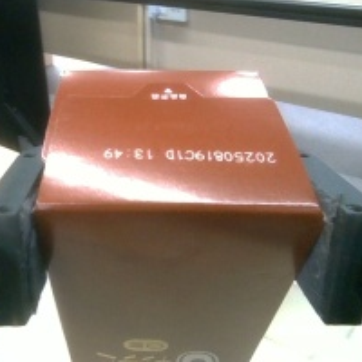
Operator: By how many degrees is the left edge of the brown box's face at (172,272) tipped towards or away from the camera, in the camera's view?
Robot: 7 degrees towards the camera
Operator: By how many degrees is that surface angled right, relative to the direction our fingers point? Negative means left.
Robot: -1
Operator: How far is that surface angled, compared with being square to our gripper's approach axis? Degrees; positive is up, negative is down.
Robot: -21
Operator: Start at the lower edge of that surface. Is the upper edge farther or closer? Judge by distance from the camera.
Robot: closer
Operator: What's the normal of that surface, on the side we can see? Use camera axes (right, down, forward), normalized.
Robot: (0.09, 0.69, -0.72)
